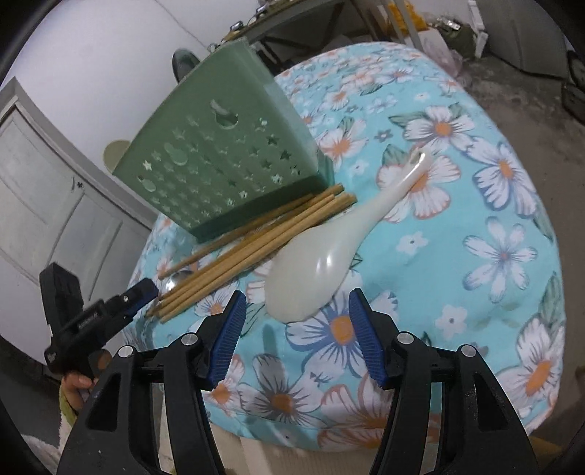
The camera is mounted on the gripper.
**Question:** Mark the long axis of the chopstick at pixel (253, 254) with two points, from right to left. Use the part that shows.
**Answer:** (351, 190) and (158, 318)

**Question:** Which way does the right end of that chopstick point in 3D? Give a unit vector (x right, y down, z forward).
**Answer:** x=0.82, y=-0.52, z=-0.24

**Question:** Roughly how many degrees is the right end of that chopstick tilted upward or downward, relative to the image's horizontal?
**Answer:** 34 degrees up.

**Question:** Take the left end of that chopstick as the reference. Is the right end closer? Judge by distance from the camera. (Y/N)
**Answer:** Y

